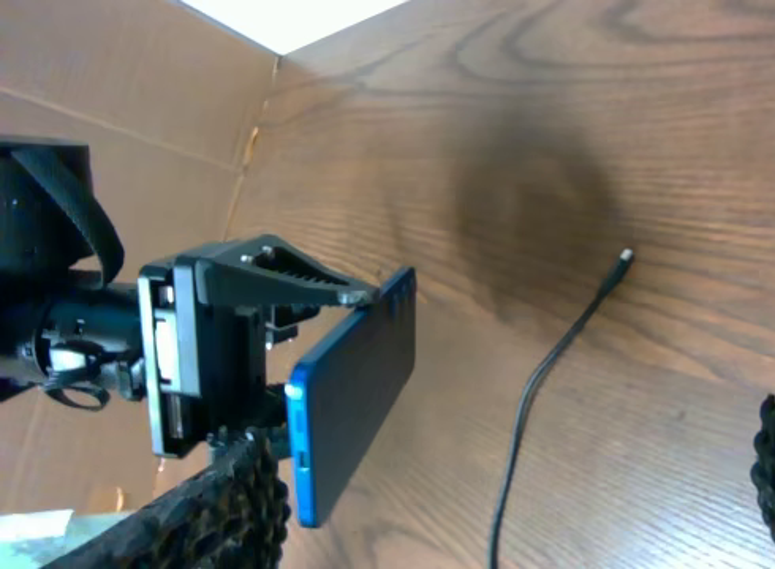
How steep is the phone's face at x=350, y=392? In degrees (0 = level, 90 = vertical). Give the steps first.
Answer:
Normal (right, down, forward): (0.95, 0.06, -0.31)
Up: (-0.81, -0.21, -0.55)
Result: 53°
